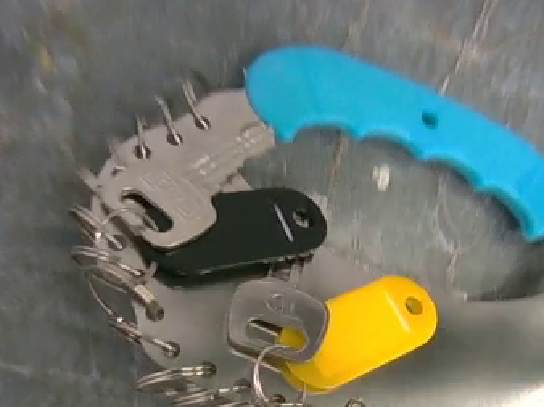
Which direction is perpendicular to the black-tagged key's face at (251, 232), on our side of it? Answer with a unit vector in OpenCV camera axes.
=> (0.31, -0.51, -0.80)
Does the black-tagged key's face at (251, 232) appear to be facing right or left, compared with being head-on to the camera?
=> right
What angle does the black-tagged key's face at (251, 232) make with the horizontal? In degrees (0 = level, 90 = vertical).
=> 23°
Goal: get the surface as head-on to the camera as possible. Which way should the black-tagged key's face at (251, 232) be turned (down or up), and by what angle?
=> turn it down by 30°
